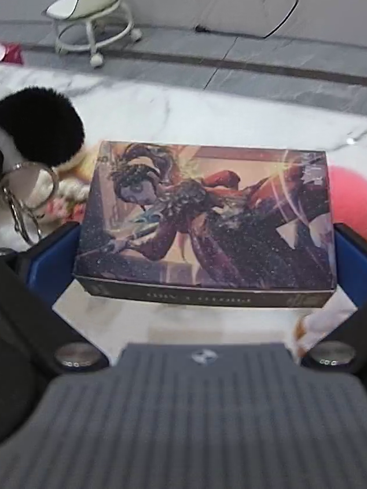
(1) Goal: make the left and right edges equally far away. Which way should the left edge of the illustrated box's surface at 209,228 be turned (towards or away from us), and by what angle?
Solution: turn it towards us by 1 degree
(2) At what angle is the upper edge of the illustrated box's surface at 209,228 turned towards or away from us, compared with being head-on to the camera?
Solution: away from us by 24 degrees
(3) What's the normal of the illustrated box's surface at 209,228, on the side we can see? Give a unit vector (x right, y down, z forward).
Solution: (-0.06, -0.38, -0.92)
